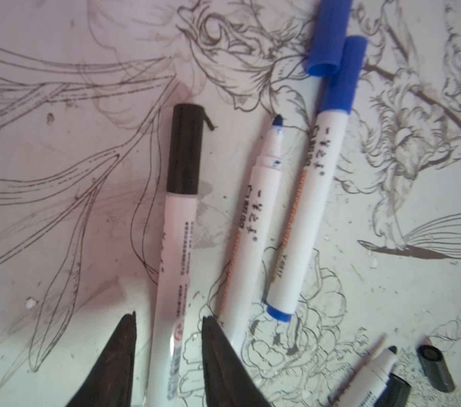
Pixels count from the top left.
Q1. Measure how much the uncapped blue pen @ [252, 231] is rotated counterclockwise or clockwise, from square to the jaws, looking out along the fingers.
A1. 13 degrees clockwise

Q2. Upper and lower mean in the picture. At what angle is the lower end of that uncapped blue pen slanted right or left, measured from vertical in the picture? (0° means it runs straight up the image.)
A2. 13 degrees left

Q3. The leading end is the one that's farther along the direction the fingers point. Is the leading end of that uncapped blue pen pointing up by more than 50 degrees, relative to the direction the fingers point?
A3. Yes

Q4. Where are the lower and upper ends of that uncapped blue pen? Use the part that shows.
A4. [225, 350] and [278, 117]

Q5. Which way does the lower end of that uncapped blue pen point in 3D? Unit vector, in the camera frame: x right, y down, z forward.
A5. (-0.22, 0.97, 0.02)

